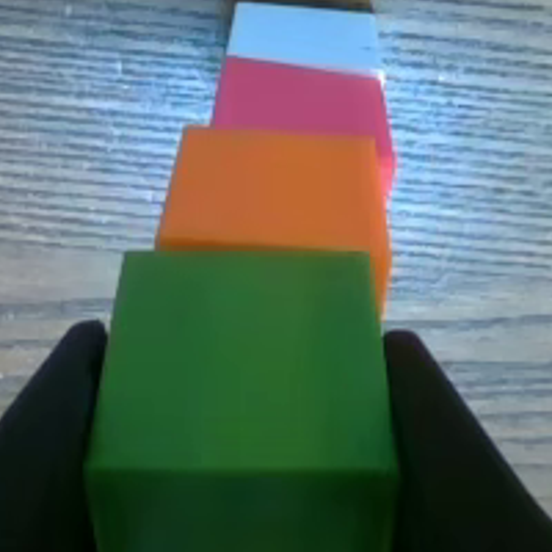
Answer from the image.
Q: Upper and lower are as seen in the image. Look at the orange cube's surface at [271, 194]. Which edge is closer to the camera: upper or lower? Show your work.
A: Normal (right, down, forward): [0.05, -0.74, -0.67]
Result: lower
